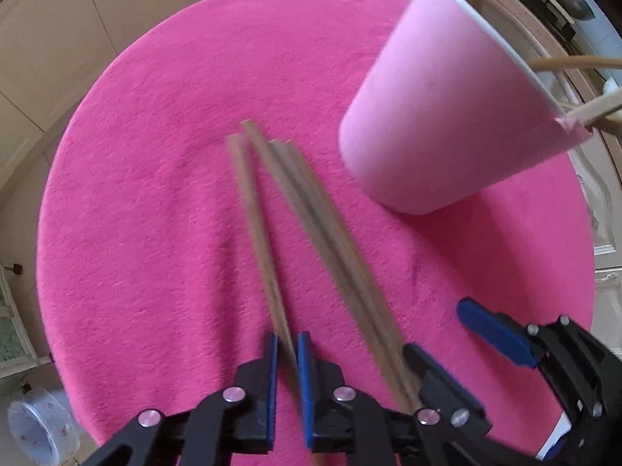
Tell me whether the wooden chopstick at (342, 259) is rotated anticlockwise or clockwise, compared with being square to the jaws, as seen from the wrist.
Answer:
Anticlockwise.
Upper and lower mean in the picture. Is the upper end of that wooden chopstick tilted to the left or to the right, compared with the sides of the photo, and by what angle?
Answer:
29 deg left.
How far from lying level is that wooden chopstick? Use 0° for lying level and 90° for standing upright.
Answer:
0 deg.
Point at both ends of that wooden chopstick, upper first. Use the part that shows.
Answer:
(255, 115) and (415, 410)
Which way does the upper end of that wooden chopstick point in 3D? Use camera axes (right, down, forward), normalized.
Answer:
(-0.49, -0.87, 0.09)
